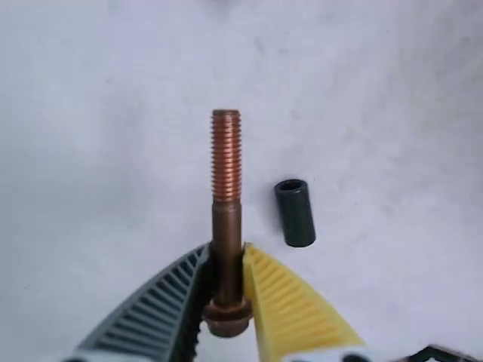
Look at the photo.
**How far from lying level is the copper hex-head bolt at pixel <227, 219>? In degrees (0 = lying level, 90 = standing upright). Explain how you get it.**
Ends: upper <226, 109>; lower <229, 337>
Axis, lower to upper (right, down, forward): (0.00, -0.97, -0.23)
Up: (0.01, 0.40, -0.92)
Result: 10°

